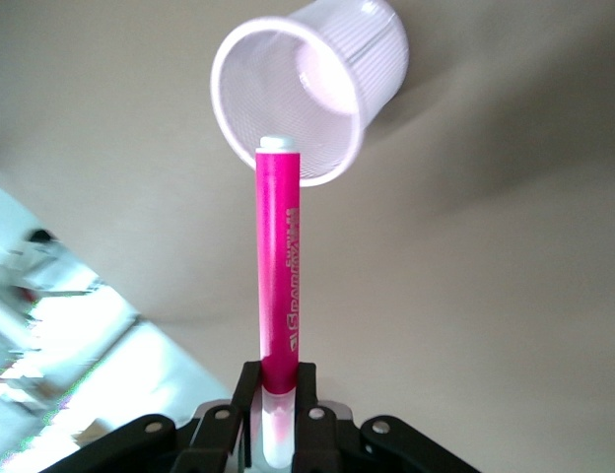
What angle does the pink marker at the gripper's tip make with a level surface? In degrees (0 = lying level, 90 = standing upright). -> 22 degrees
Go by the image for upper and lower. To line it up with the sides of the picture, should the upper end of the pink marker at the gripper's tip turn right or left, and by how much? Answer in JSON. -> {"turn": "none", "degrees": 0}
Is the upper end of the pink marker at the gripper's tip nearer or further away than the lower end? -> Nearer
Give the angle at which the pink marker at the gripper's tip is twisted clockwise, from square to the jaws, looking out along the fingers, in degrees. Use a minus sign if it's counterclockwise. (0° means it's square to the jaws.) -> 2
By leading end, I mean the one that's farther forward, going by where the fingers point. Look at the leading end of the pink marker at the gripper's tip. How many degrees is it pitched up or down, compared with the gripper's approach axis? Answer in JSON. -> {"direction": "down", "degrees": 75}
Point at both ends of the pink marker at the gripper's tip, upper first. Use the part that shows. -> [278, 135] and [278, 467]
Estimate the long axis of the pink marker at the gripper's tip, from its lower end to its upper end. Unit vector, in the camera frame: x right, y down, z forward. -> x=0.03, y=-0.95, z=-0.32
